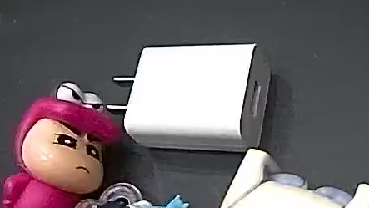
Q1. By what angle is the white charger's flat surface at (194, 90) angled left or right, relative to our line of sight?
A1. Left by 26°.

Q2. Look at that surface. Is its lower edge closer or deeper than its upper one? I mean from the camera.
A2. Closer.

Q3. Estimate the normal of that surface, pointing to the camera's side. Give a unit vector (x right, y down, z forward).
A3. (-0.41, -0.43, -0.80)

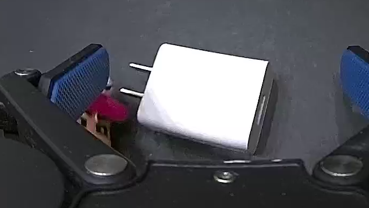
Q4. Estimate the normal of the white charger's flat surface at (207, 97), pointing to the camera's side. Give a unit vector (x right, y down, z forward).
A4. (-0.31, -0.24, -0.92)

